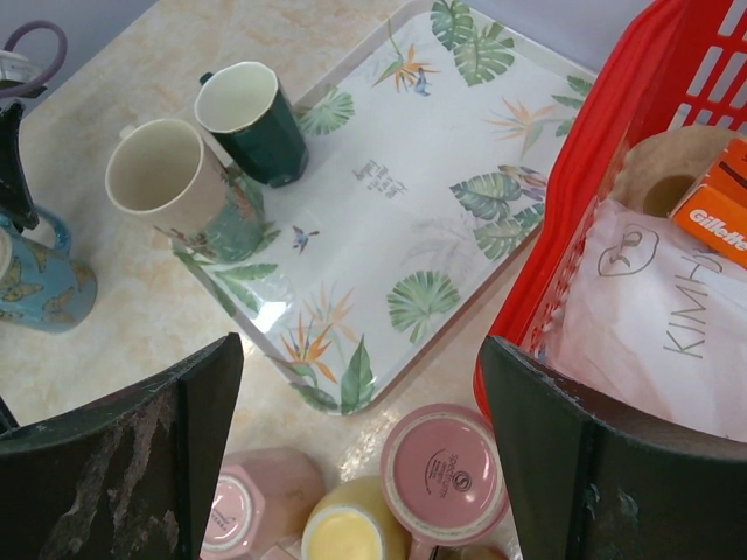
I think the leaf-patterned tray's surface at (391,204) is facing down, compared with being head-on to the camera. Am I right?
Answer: nope
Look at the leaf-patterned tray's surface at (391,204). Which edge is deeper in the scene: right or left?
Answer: left
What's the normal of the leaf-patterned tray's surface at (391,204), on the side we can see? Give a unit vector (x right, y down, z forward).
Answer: [-0.17, -0.33, -0.93]
